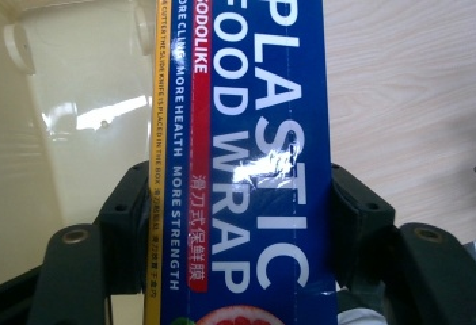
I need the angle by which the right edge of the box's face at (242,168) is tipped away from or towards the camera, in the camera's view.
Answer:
Away from the camera by 12 degrees
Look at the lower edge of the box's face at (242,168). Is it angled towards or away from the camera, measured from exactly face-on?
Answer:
Towards the camera
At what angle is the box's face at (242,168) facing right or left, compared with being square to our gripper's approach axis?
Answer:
Right by 5 degrees
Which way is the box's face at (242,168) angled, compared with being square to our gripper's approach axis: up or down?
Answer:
Up
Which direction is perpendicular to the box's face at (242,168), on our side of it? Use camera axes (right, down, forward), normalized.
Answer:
x=0.19, y=-0.17, z=-0.97
